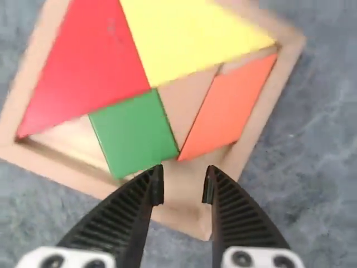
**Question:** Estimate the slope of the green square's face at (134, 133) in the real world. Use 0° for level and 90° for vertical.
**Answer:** 0°

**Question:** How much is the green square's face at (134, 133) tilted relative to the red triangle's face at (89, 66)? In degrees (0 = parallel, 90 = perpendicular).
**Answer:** 1°

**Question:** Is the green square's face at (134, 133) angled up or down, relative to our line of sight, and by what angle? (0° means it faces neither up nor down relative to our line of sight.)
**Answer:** down by 6°

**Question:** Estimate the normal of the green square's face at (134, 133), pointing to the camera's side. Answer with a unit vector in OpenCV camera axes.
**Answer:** (0.10, 0.11, -0.99)

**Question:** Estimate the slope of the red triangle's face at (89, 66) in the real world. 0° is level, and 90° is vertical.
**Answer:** 1°

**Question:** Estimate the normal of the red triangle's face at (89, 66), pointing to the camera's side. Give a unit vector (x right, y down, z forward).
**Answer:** (0.11, 0.12, -0.99)

